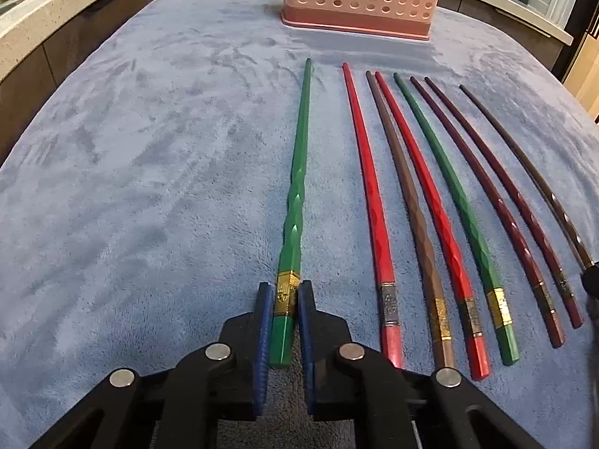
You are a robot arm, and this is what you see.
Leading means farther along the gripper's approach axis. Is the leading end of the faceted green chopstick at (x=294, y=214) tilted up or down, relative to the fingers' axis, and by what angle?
38° up.

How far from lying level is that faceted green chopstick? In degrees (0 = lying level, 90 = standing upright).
0°.

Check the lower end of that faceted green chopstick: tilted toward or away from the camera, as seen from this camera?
Toward.

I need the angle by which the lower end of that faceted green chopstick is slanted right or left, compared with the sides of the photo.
5° left.

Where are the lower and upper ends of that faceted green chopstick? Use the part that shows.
(x=278, y=368) and (x=308, y=59)

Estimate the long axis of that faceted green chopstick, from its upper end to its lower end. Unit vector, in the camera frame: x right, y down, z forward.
(-0.07, 0.82, -0.56)

